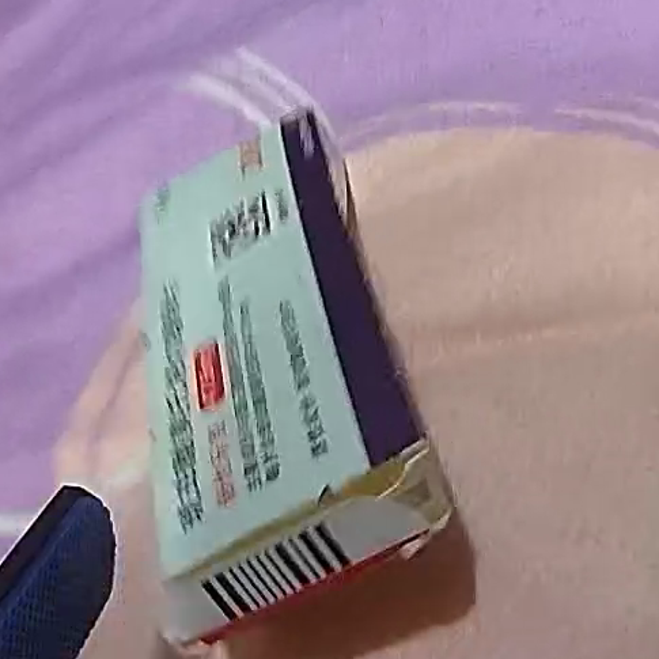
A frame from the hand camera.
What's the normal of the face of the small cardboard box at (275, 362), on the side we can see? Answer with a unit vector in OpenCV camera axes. (-0.46, -0.59, -0.66)
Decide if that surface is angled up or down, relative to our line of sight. Up.
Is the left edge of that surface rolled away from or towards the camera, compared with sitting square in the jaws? Away.
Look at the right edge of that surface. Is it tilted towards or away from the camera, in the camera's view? Towards.
